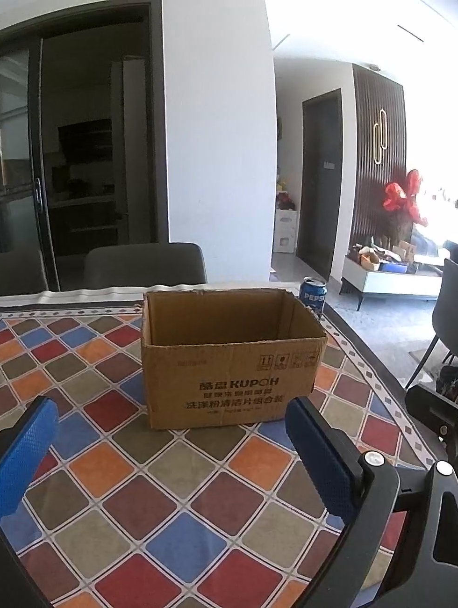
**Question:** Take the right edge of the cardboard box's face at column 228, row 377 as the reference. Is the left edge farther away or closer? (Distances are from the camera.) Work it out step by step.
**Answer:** Normal (right, down, forward): [0.20, 0.46, -0.87]
Result: closer

